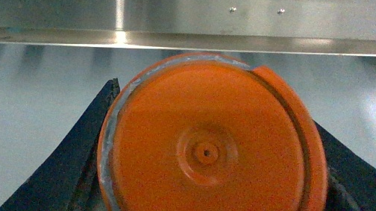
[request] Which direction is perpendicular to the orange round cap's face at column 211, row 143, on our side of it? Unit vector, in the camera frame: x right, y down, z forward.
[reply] [0.08, -0.04, -1.00]
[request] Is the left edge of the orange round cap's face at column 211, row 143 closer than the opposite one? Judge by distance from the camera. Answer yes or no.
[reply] Yes.
